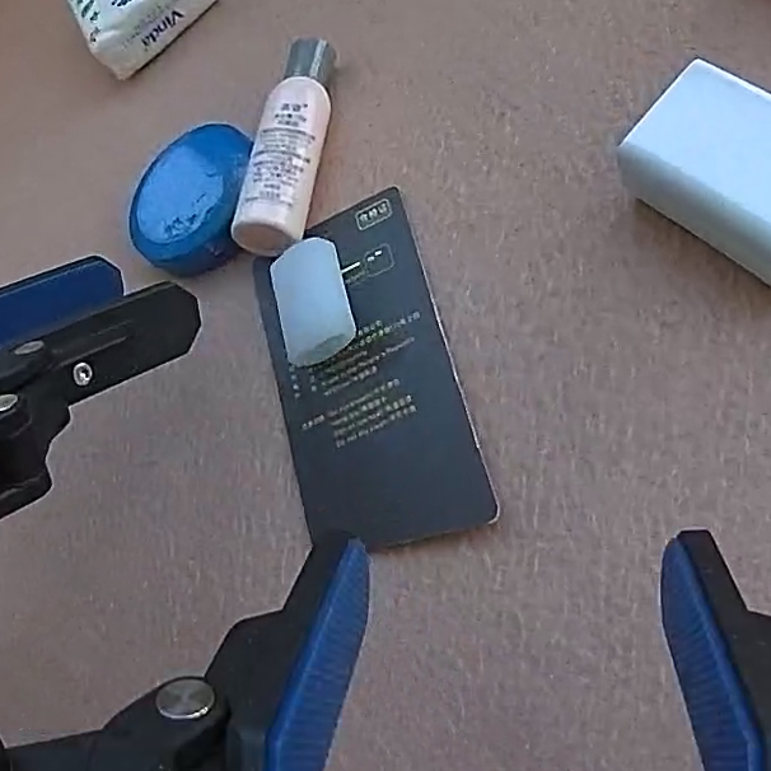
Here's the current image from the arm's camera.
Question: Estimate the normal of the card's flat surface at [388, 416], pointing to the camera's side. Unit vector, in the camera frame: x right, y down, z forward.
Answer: x=-0.46, y=-0.28, z=-0.84

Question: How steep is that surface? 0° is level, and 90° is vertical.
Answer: 1°

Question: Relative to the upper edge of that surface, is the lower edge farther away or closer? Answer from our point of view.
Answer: closer

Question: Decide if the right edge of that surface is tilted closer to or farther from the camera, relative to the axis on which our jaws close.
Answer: closer

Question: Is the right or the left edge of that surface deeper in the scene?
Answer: left

